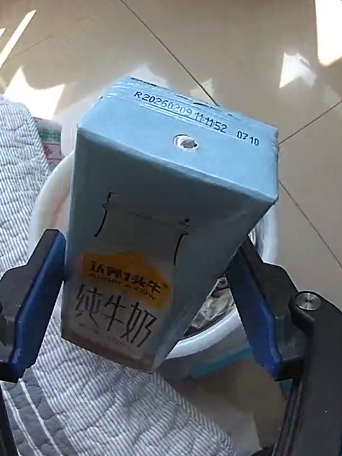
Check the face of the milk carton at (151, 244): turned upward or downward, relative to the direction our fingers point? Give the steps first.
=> Normal (right, down, forward): x=-0.22, y=0.65, z=-0.73
Fingers: x=-0.07, y=-0.47, z=0.88
Result: Down.
